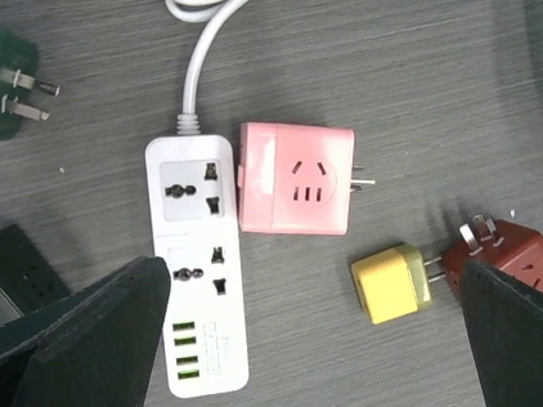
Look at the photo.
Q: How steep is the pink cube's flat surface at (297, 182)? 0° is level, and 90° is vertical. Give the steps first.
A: Normal (right, down, forward): [0.11, 0.14, -0.98]
Up: [0.12, 0.14, -0.98]
Result: 1 degree
